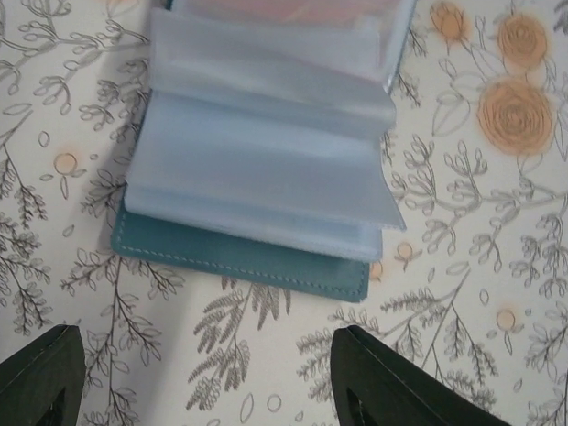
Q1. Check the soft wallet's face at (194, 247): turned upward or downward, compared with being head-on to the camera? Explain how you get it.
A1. Normal (right, down, forward): [0.21, 0.14, -0.97]
Result: downward

